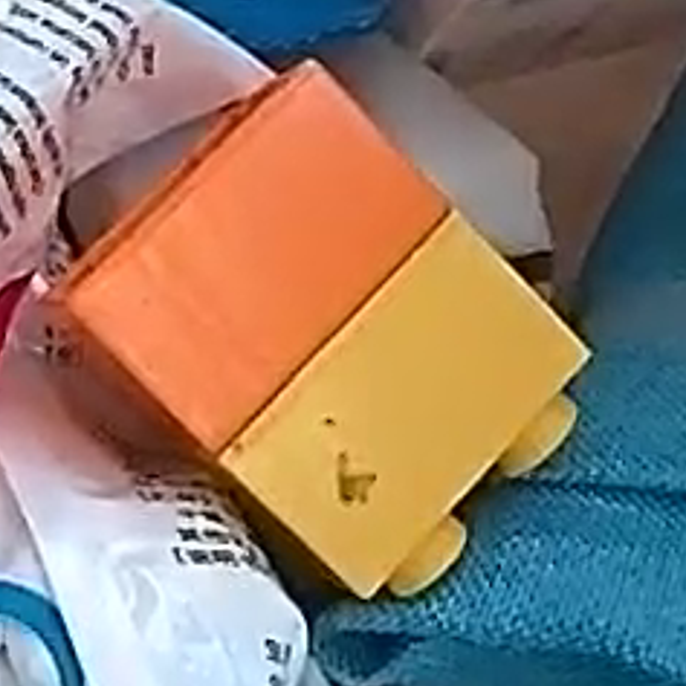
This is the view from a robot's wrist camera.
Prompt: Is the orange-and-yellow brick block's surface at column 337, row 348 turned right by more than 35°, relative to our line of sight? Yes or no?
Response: no

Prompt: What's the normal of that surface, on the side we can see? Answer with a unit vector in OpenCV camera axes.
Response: x=0.25, y=0.01, z=-0.97

